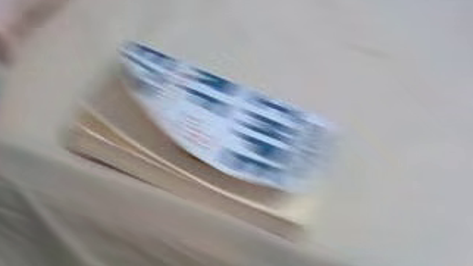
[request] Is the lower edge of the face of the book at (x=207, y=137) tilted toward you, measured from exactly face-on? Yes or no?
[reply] yes
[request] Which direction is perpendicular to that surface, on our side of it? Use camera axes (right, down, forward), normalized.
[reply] [0.22, -0.74, -0.64]
